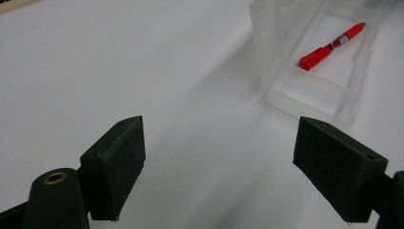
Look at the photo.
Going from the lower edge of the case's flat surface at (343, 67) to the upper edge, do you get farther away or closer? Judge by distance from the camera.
Farther away
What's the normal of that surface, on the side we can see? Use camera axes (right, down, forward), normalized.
x=0.02, y=-0.58, z=-0.82
